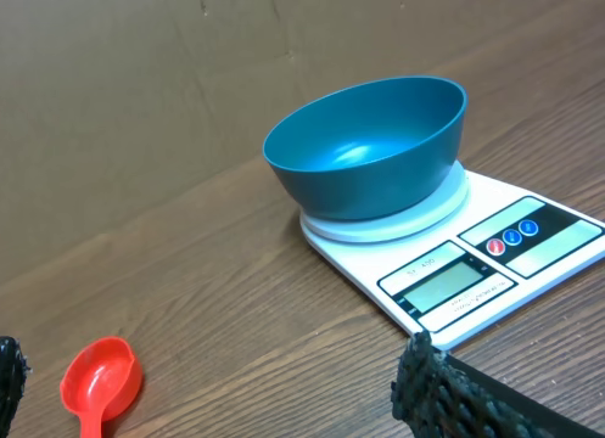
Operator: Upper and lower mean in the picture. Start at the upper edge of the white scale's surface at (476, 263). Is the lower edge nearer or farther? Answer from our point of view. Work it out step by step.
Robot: Normal (right, down, forward): x=-0.21, y=-0.75, z=-0.63
Result: Nearer
